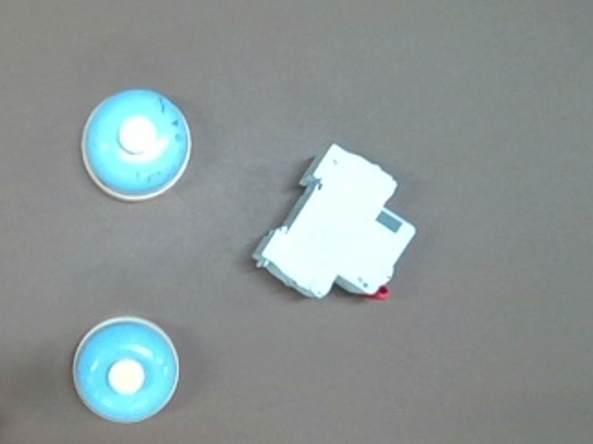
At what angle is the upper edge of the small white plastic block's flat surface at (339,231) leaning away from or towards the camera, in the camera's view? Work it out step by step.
Normal (right, down, forward): [0.22, -0.08, -0.97]
Result: Away by 4°
